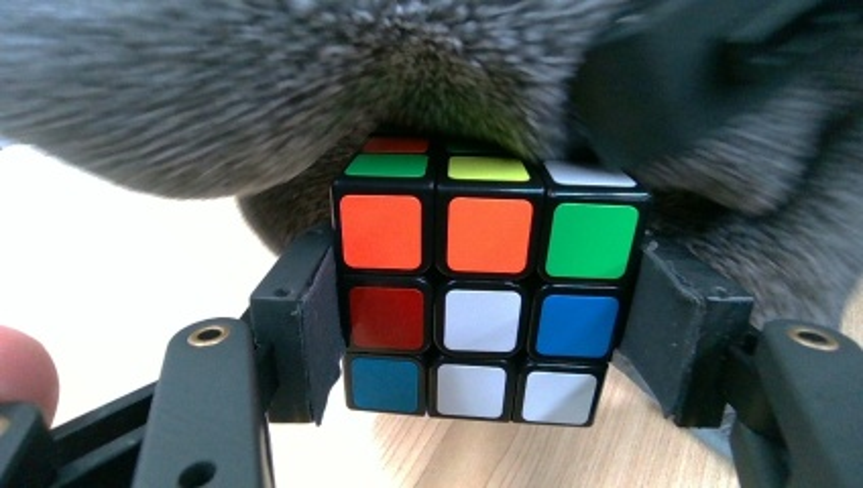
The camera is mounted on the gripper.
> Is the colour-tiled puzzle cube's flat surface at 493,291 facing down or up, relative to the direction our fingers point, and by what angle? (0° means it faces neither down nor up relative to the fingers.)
down by 7°
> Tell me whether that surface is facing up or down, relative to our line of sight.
down
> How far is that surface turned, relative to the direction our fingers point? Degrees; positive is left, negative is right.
5
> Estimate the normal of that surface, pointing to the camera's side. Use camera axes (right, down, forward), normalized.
x=-0.09, y=0.41, z=-0.91
